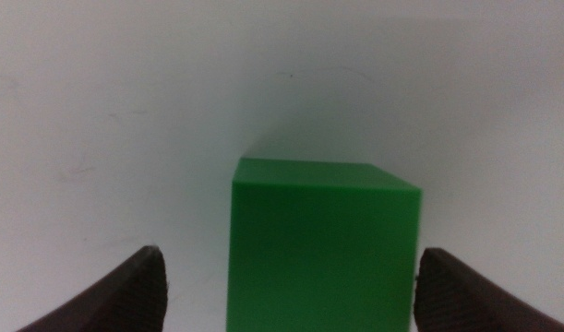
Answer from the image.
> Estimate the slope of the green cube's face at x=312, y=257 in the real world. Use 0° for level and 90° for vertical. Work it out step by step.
Normal (right, down, forward): [0.09, 0.12, -0.99]
Up: [0.05, 0.17, -0.98]
Result: 4°
